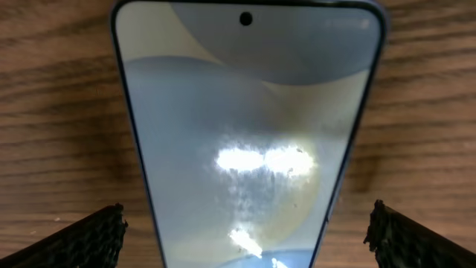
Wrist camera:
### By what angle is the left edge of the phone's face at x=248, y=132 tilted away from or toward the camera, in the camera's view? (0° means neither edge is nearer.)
0 degrees

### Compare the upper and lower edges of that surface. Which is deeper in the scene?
lower

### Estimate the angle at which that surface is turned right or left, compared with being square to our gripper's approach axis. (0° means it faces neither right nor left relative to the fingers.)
left by 2 degrees

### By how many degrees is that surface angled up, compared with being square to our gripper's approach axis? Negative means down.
-4

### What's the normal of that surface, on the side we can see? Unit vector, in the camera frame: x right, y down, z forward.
x=-0.04, y=0.50, z=-0.86

